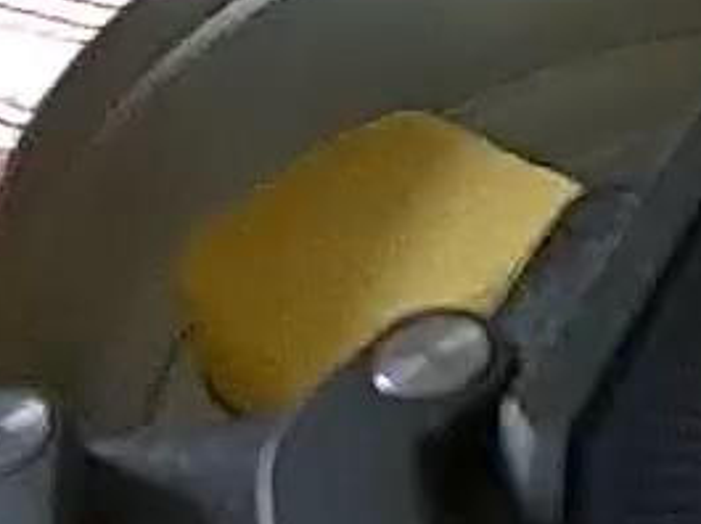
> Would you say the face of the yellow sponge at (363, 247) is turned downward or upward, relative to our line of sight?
Up.
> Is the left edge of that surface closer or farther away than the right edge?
Farther away.
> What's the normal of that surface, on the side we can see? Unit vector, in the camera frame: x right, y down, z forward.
(-0.22, -0.72, -0.65)
